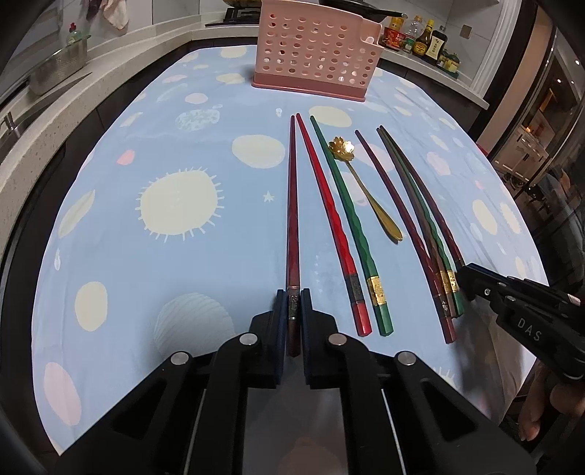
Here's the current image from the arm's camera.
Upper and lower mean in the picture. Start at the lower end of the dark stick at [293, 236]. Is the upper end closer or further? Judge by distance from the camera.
Further
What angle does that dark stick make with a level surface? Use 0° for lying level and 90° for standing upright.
2 degrees
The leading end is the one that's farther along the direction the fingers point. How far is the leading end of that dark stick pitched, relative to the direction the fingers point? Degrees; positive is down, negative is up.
-42
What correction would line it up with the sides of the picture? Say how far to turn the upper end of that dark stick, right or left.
0 degrees
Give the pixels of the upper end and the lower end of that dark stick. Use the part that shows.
[292, 115] and [293, 357]
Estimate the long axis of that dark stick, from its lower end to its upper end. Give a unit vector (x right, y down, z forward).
[0.00, -0.84, 0.54]
